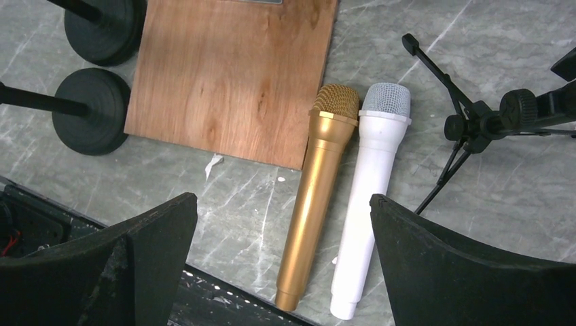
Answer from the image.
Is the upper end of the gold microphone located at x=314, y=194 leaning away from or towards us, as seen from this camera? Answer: towards
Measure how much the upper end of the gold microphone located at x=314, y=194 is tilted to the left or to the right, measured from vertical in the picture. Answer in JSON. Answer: {"direction": "right", "degrees": 14}
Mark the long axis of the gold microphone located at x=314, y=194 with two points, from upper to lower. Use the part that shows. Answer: x=340, y=85 and x=285, y=310
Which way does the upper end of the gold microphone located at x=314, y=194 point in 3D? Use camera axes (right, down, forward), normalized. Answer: x=0.22, y=-0.97, z=-0.14
